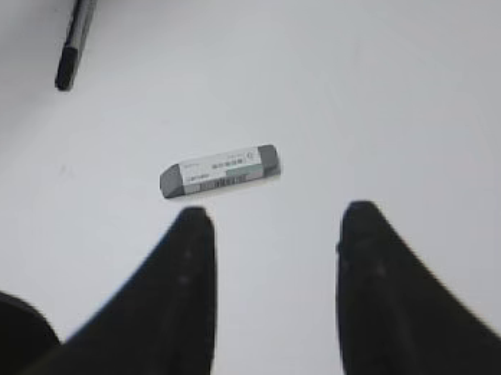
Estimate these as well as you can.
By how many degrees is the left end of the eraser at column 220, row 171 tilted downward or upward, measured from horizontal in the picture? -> Down by 11°.
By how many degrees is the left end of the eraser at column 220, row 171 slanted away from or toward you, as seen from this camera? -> Toward by 5°.
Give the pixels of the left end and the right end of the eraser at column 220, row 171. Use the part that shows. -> column 159, row 183 and column 279, row 159
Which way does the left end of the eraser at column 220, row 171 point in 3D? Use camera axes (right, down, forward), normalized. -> x=-0.97, y=0.20, z=-0.13
